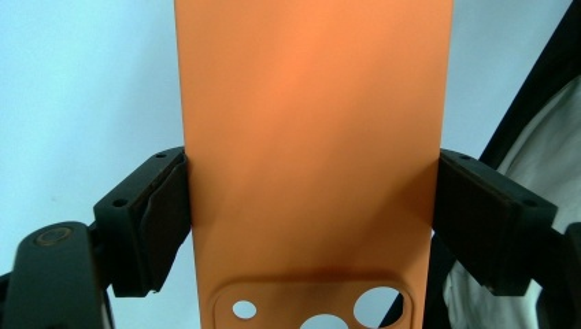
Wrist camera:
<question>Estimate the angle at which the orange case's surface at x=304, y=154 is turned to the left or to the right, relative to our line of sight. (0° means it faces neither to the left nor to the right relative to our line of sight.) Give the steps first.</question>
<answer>Normal (right, down, forward): x=0.02, y=0.22, z=-0.98
Result: 4° right</answer>
